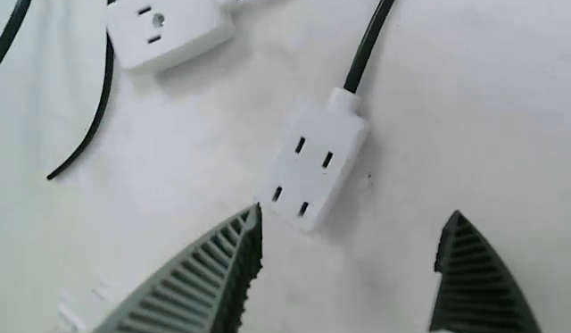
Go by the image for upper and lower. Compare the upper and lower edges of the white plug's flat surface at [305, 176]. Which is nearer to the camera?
upper
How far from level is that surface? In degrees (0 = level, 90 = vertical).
4°
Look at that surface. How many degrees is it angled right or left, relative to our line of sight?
16° left
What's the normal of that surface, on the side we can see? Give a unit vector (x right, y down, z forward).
x=-0.31, y=0.15, z=-0.94
